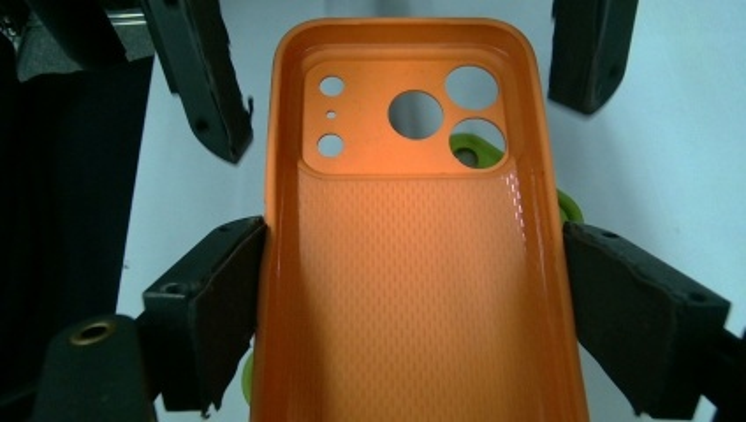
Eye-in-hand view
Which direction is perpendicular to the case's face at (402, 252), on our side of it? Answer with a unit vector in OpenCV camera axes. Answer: x=0.03, y=-0.28, z=-0.96
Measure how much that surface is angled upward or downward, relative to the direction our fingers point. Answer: 34° upward.
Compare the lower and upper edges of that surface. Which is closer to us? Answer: The lower edge.
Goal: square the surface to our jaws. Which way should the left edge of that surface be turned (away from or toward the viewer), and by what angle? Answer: Turn it 1° away from the viewer.
